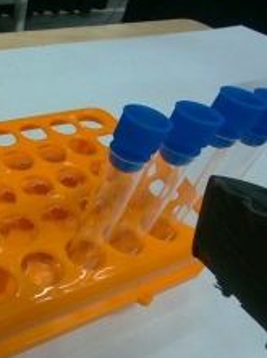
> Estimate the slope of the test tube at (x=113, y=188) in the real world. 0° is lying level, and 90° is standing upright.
86°
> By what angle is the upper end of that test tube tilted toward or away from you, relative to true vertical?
4° toward
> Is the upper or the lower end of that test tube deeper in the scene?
Lower
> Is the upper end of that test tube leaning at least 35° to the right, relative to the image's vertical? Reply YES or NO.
NO
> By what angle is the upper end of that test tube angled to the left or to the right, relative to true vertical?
0°
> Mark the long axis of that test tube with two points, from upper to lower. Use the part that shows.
(x=149, y=107) and (x=78, y=265)
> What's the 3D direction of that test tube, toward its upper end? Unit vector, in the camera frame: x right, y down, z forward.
x=0.32, y=-0.68, z=-0.66
